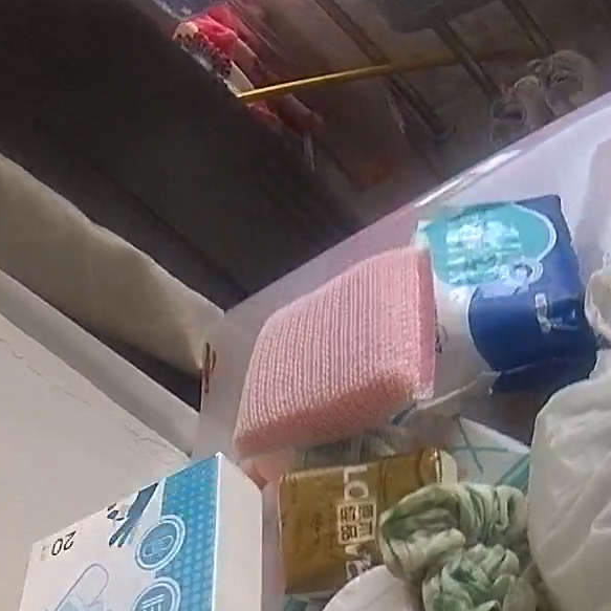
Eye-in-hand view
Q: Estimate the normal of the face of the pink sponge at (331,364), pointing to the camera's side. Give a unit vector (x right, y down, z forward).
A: [-0.61, -0.53, -0.59]
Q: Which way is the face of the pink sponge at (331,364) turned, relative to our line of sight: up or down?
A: Up
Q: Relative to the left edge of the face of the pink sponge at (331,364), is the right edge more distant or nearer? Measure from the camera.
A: Nearer
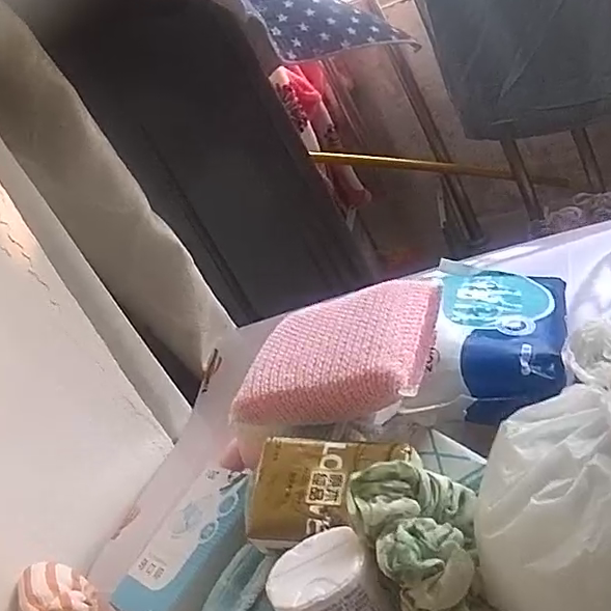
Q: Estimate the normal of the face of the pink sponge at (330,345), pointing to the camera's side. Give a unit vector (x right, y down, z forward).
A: [-0.48, -0.75, -0.46]
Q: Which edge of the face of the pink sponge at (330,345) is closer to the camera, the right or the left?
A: Right
